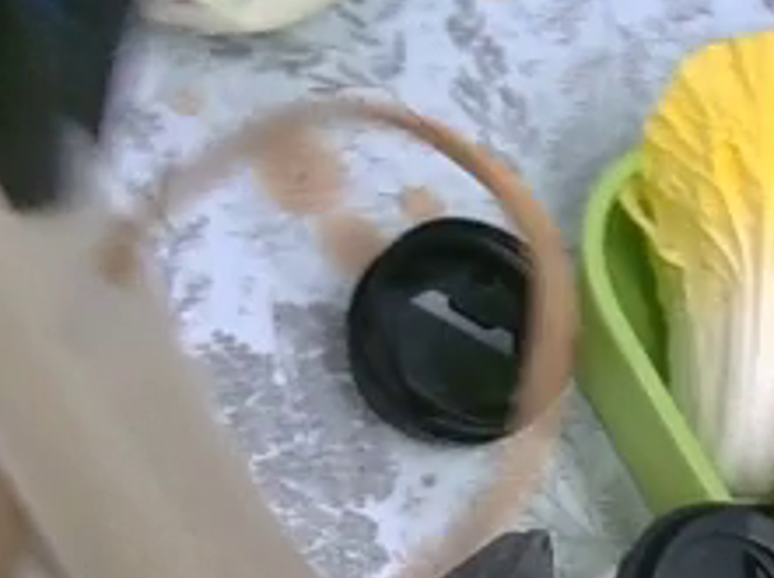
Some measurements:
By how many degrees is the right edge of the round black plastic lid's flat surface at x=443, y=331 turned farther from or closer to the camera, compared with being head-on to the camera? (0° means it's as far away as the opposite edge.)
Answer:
27° farther.
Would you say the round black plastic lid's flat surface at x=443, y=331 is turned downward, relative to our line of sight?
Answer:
No.
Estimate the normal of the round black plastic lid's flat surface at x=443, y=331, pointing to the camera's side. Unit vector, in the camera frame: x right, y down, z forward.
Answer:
x=0.39, y=-0.37, z=-0.84
